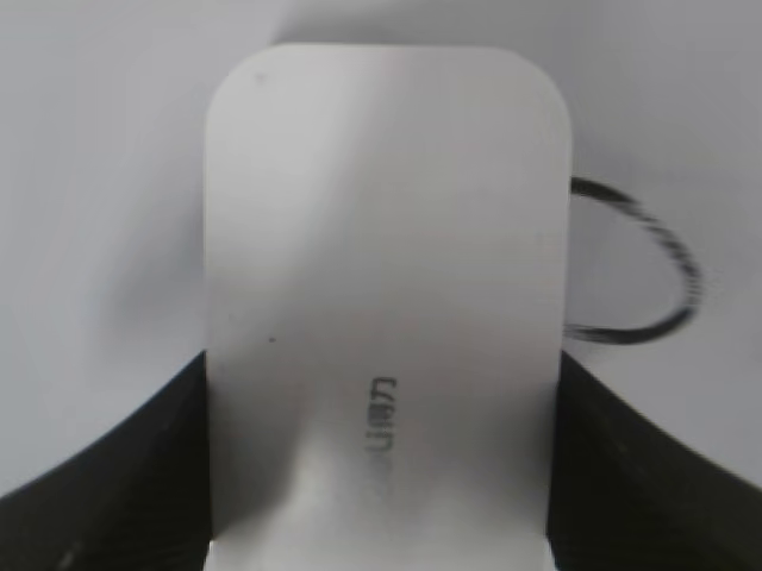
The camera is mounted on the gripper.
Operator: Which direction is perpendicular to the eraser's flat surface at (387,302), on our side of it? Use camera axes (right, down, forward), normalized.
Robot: (0.02, 0.20, -0.98)
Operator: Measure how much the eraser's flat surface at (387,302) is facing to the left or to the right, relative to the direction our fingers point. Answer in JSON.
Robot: {"direction": "none", "degrees": 0}
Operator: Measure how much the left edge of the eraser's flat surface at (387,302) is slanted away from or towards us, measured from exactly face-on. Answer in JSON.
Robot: {"direction": "towards", "degrees": 2}
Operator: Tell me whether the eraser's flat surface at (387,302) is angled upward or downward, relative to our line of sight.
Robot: down
